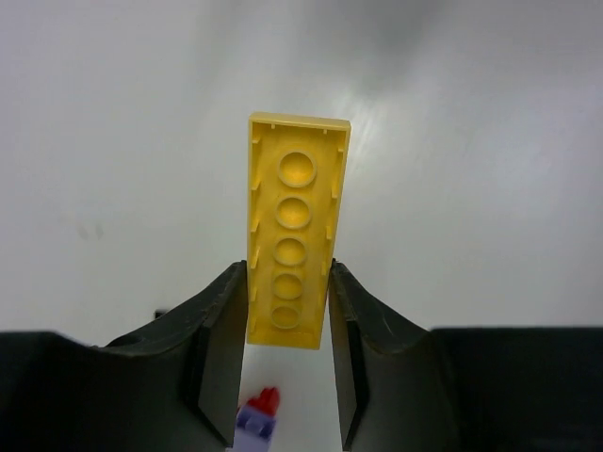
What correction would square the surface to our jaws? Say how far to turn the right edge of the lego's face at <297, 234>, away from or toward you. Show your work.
Normal (right, down, forward): [0.00, 0.38, -0.92]
Line between the fingertips: [1.00, -0.01, -0.01]
Result: 0°

